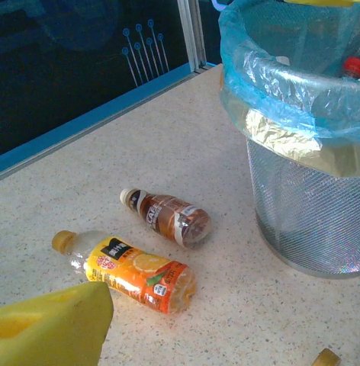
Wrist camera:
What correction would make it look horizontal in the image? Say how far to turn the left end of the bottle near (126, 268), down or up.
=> turn it down by 26°
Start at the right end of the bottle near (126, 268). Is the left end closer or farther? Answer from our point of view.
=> farther
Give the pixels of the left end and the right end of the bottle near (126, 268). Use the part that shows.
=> (55, 234) and (191, 299)
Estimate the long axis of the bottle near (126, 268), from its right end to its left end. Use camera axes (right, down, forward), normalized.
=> (-0.82, -0.28, 0.49)
